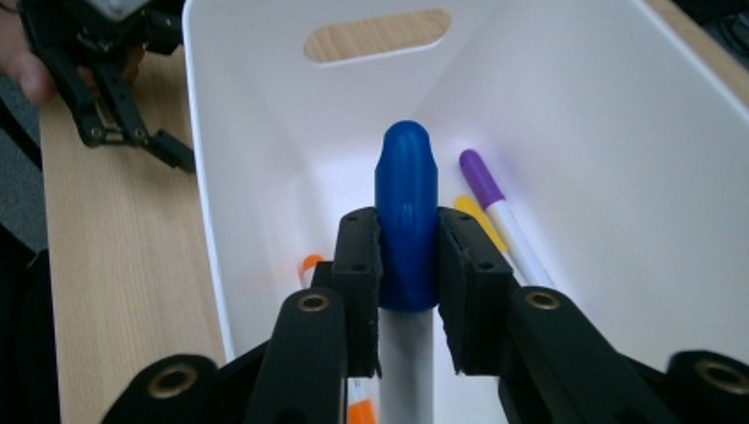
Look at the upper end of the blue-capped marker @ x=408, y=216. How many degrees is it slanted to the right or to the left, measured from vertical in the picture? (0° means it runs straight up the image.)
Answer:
1° to the left
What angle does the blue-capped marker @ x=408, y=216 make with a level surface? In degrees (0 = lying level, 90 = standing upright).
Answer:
13°
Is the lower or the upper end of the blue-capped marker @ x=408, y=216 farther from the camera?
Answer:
the upper end
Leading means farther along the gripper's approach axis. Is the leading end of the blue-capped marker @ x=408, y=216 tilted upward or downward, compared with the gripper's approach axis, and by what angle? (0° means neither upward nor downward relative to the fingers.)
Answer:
61° upward
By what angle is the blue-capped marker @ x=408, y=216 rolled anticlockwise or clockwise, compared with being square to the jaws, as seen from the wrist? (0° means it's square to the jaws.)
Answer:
0°
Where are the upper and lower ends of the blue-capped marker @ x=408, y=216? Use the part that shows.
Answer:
x=407, y=120 and x=409, y=311
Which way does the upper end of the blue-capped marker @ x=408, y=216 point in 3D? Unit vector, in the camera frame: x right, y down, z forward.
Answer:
(0.00, -0.98, 0.19)
